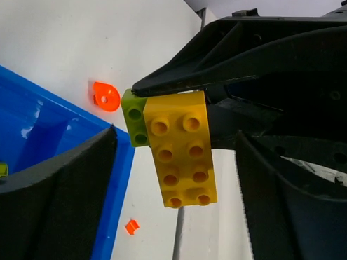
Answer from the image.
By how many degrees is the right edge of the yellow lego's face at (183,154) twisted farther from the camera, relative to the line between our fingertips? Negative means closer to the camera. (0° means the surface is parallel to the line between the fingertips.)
1

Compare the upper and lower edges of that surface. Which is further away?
lower

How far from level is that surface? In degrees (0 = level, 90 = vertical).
61 deg

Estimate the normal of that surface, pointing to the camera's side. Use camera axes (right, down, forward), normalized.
x=-0.02, y=0.41, z=-0.91

